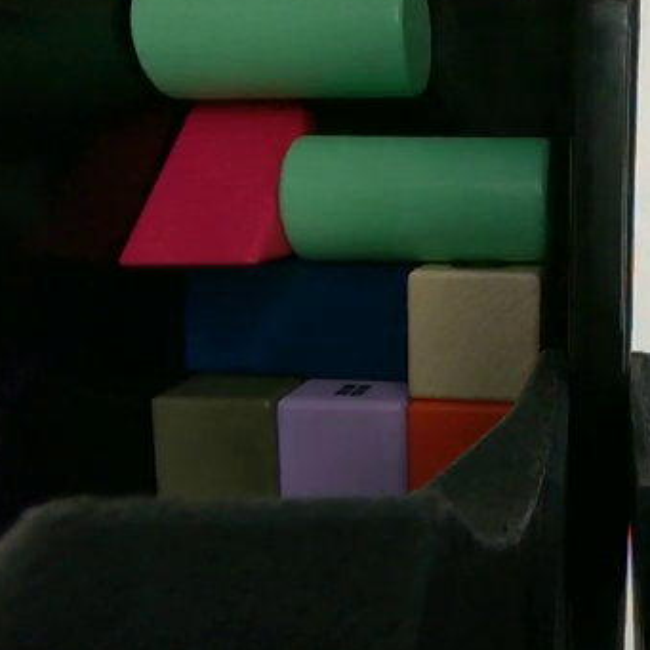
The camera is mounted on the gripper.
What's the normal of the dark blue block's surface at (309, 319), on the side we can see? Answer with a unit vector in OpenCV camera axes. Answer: [-0.43, 0.17, -0.89]
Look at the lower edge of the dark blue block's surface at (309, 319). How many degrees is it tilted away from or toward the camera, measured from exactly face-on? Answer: away by 10 degrees
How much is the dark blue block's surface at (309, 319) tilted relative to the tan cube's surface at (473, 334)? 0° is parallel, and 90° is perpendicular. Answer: 7 degrees
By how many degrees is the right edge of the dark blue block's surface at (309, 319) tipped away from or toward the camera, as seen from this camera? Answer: toward by 27 degrees
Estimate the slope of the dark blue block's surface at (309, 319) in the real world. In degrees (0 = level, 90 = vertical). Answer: 43 degrees
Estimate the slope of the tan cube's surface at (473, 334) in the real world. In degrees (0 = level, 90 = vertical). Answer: 39 degrees
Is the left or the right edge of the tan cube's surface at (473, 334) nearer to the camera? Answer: right
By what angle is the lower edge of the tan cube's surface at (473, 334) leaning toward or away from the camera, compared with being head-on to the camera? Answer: away by 6 degrees
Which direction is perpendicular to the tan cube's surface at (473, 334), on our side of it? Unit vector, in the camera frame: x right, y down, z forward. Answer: [-0.36, 0.09, -0.93]
